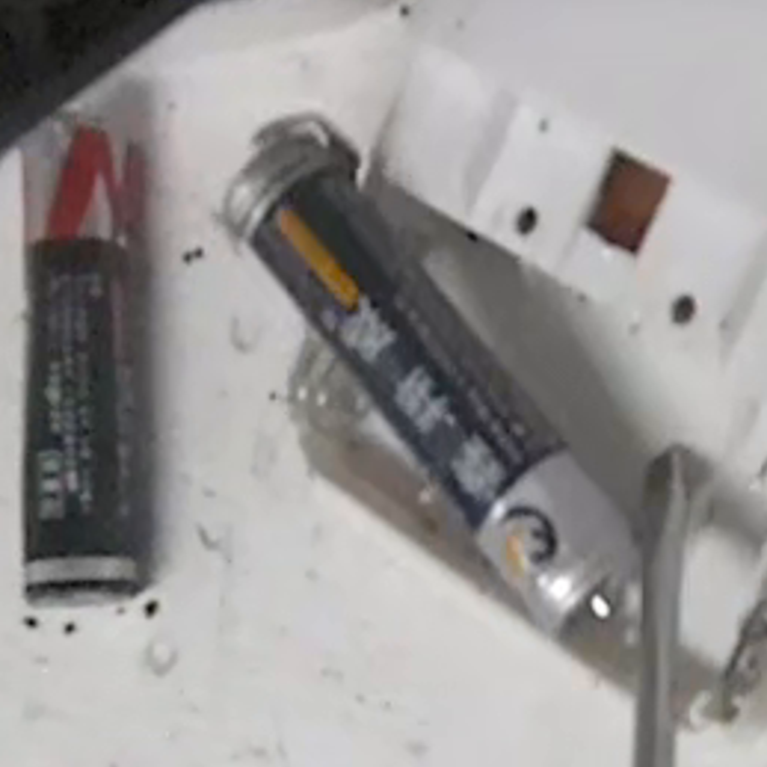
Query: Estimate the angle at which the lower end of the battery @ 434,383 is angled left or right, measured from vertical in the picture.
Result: right by 37 deg
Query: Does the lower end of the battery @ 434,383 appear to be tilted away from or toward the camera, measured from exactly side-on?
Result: toward
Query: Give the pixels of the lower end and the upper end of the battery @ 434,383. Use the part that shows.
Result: 612,616 and 251,144
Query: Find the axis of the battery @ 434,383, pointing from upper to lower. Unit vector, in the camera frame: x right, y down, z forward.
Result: [0.54, 0.68, -0.49]
